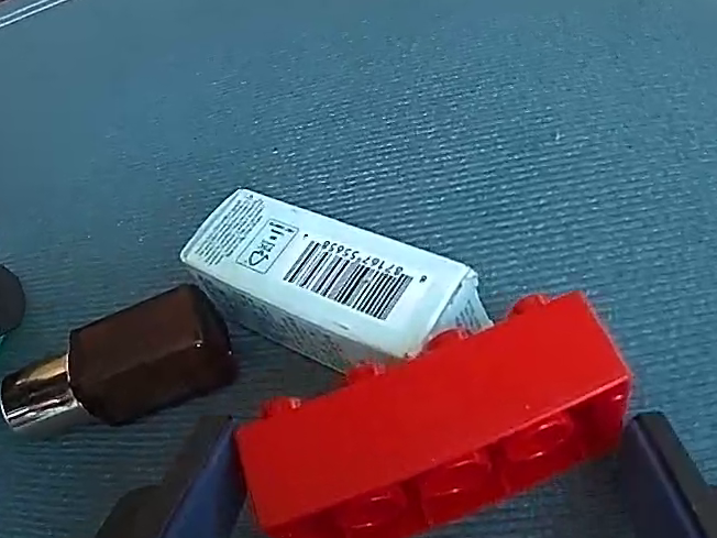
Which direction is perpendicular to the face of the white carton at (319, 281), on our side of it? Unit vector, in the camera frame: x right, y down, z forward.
[-0.26, -0.60, -0.75]

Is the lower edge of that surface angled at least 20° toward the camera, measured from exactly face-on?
Yep

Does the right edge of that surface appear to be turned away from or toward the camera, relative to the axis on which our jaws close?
Toward the camera

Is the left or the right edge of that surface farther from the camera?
The left edge

